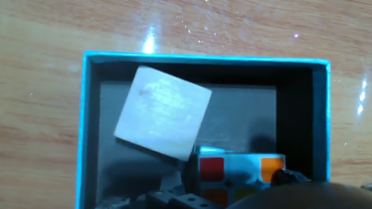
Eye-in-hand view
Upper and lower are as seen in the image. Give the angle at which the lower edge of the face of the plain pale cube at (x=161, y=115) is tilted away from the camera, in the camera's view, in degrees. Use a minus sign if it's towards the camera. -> -3
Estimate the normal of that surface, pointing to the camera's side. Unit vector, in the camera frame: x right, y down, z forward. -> [0.14, -0.09, -0.99]
